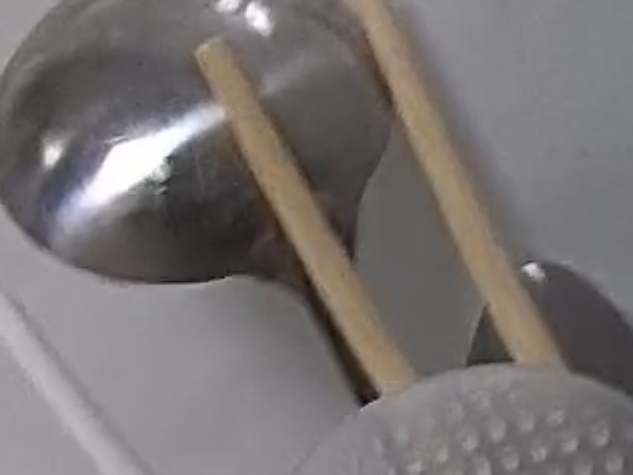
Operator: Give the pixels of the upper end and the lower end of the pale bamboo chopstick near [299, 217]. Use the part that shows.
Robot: [209, 39] and [400, 391]
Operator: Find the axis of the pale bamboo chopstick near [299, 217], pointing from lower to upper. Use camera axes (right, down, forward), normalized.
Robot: [-0.51, -0.85, -0.09]
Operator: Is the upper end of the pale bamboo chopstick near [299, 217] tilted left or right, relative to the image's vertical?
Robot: Left.
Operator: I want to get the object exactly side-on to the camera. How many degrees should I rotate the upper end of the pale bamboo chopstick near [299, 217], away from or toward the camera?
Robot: Turn it away from the camera by 4 degrees.
